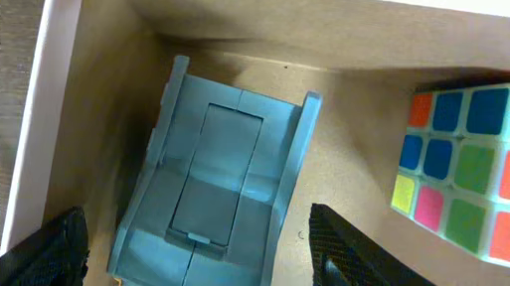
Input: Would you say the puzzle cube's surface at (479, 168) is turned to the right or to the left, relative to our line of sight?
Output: to the left
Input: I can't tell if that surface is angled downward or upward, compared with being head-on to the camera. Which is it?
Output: upward
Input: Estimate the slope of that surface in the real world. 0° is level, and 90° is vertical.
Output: 88°
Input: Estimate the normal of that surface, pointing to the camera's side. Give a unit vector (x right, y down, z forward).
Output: [-0.97, -0.20, -0.12]
